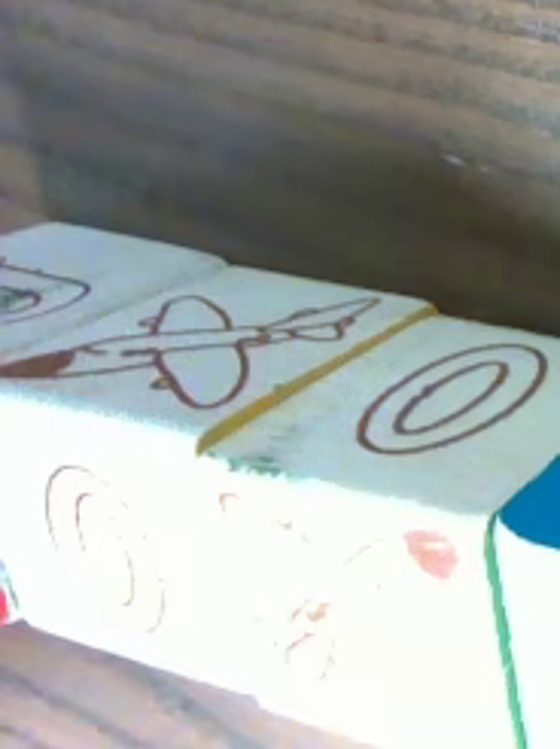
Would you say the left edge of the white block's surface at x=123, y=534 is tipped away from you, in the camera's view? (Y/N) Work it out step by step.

Normal (right, down, forward): [-0.72, 0.43, -0.55]
Result: Y

